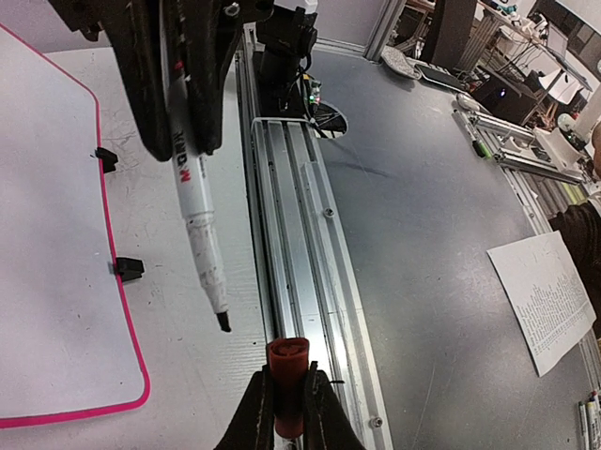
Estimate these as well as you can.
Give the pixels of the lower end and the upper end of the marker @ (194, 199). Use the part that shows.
(226, 332) and (173, 64)
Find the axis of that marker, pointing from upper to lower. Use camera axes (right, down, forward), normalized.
x=0.19, y=0.98, z=0.11
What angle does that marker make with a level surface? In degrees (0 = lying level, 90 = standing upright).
34 degrees
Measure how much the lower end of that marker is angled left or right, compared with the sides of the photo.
11 degrees right
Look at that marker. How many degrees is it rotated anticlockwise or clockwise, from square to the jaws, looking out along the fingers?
12 degrees anticlockwise
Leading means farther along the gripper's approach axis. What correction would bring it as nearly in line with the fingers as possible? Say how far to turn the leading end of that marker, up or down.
turn it 69 degrees down
